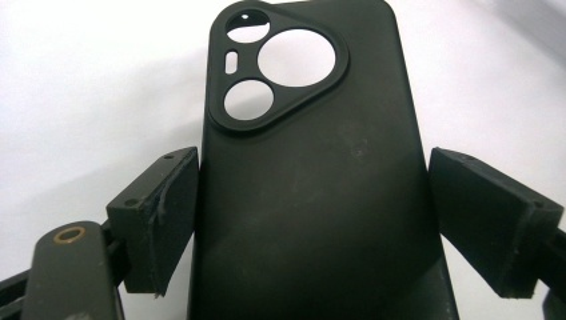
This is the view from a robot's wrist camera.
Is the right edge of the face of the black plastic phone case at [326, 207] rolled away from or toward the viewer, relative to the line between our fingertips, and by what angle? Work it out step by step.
Normal (right, down, forward): [-0.10, -0.26, -0.96]
Line between the fingertips: [1.00, 0.01, 0.00]
Result: 6 degrees toward the viewer
